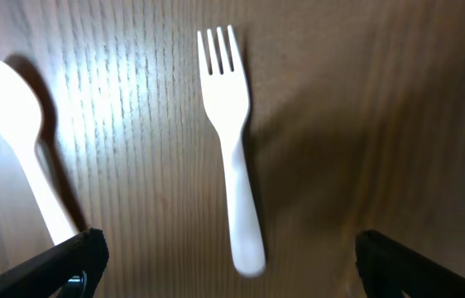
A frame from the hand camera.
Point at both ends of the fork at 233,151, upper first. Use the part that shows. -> 217,26 and 250,277
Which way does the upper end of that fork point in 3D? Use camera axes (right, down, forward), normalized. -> x=-0.13, y=-0.95, z=-0.29
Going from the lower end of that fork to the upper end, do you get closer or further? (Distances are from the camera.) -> Closer
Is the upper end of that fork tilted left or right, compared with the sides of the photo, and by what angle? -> 7° left
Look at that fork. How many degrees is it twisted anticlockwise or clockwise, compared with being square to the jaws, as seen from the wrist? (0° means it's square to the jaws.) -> 8° anticlockwise
